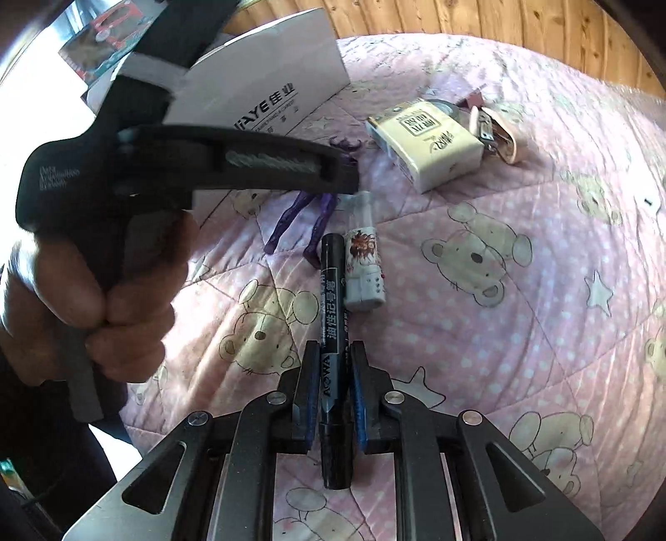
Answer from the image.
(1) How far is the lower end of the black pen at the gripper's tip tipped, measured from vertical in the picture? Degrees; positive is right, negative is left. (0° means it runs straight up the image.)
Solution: 1
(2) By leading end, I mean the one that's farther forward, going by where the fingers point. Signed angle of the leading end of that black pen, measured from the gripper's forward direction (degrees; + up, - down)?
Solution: 49
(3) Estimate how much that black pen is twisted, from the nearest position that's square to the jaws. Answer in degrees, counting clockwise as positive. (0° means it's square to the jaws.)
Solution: -2
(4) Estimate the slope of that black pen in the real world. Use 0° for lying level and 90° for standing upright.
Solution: 0 degrees
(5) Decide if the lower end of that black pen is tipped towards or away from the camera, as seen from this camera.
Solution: towards the camera
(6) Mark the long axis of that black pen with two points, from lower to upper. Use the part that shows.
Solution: [337, 489] and [331, 233]
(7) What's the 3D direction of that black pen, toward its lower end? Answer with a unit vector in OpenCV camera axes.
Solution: x=0.02, y=0.88, z=-0.48
